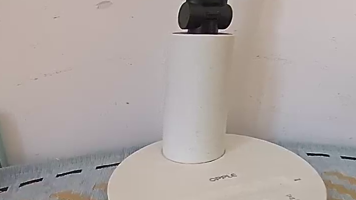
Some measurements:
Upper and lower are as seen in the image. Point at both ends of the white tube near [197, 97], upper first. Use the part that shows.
[204, 32] and [194, 163]
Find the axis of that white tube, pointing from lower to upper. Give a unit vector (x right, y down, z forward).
(0.00, -0.96, -0.29)
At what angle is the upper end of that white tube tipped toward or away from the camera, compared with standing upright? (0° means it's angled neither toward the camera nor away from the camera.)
Toward by 1°.
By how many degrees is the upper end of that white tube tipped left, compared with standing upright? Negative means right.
-1
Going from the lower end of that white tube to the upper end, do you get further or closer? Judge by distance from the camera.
Closer.
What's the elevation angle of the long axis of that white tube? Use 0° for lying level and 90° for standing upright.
88°.
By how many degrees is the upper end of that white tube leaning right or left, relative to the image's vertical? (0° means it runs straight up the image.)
Right by 4°.
